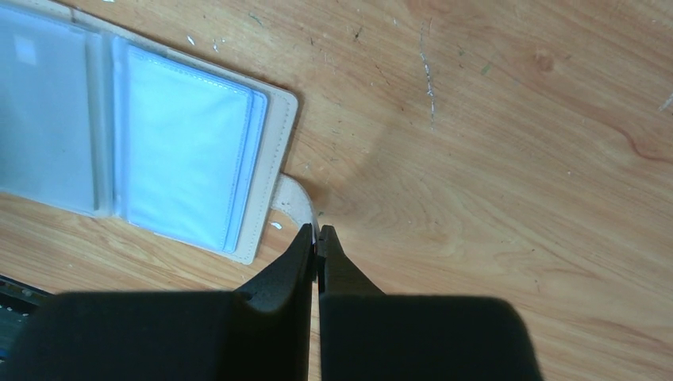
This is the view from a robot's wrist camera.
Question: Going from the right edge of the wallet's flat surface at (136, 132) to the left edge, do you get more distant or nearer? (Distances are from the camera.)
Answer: more distant

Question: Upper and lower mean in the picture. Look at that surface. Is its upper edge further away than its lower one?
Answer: no

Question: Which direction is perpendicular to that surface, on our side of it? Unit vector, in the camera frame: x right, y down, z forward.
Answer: [-0.09, 0.49, -0.86]

